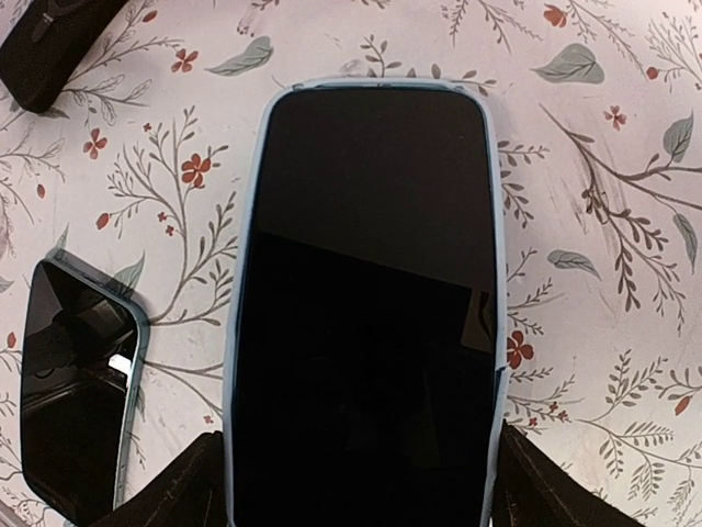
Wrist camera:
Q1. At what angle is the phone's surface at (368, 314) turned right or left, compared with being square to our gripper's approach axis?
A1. Left by 5 deg

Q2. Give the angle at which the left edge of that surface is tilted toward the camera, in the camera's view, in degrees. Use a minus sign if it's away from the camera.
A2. -3

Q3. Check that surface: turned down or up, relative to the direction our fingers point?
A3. Up

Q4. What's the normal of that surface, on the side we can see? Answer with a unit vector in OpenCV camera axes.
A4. (-0.09, -0.21, -0.97)

